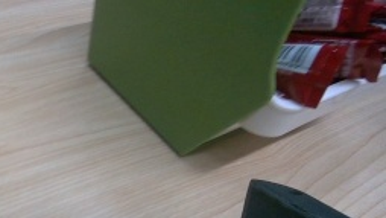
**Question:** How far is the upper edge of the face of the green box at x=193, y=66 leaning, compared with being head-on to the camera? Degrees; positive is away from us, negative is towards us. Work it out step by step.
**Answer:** Normal (right, down, forward): [-0.69, 0.22, -0.69]
Result: -13

